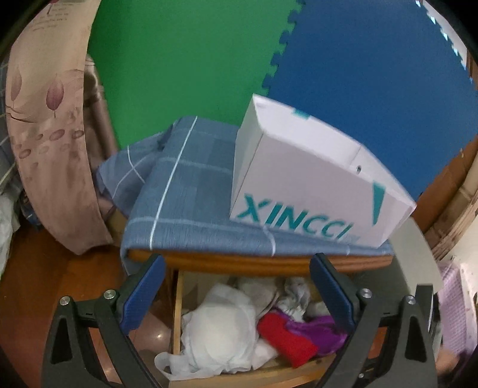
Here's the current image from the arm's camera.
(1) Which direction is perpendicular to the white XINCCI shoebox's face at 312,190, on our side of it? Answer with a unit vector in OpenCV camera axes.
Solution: [-0.05, 0.65, -0.76]
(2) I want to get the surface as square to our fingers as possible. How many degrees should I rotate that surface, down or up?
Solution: Turn it 28 degrees up.
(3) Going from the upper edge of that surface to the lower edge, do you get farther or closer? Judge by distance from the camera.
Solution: Farther.
